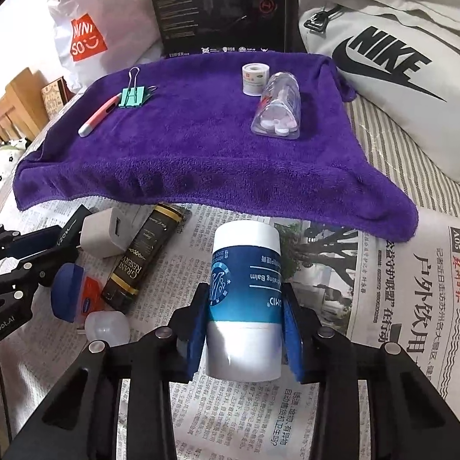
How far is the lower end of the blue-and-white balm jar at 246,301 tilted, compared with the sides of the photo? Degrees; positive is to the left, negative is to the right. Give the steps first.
Ends: lower 246,381; upper 246,220
Result: 0
